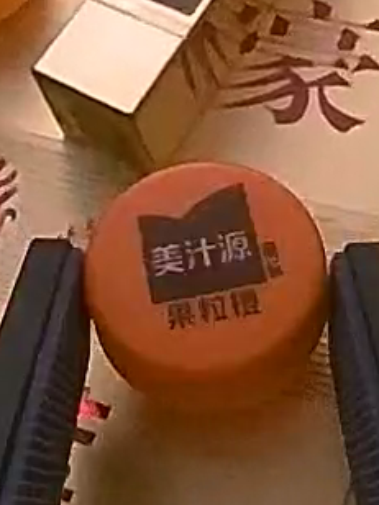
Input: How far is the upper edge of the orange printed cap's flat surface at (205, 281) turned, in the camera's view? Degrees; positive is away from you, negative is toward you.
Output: 24
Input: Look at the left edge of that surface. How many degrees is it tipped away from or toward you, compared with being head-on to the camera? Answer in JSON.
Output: {"direction": "away", "degrees": 5}
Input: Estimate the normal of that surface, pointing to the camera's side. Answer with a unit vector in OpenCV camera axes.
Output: (-0.10, -0.43, -0.90)
